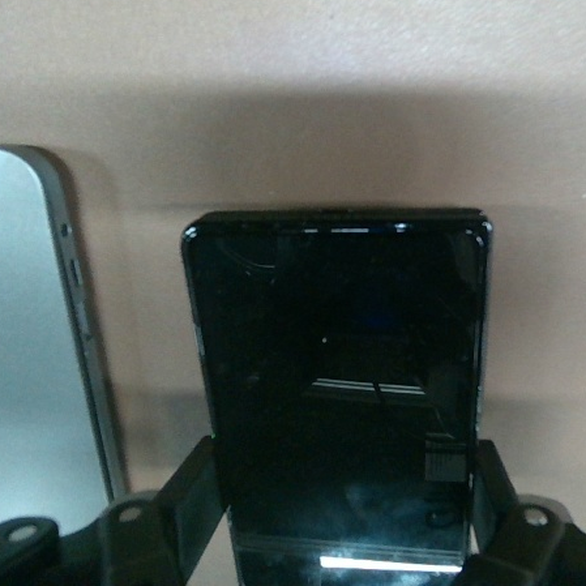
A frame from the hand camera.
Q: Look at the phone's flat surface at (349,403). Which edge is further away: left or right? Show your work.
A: Normal (right, down, forward): x=-0.23, y=0.36, z=-0.90
Result: left
